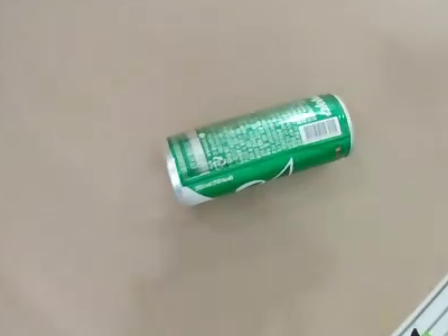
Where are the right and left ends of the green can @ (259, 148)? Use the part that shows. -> (351, 124) and (169, 176)
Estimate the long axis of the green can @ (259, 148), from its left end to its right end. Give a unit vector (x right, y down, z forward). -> [0.95, -0.29, 0.10]
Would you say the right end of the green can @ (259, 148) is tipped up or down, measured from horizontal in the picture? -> Up.
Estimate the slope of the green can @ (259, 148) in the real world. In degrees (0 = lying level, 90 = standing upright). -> 0°.
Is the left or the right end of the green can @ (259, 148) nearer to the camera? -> Left.
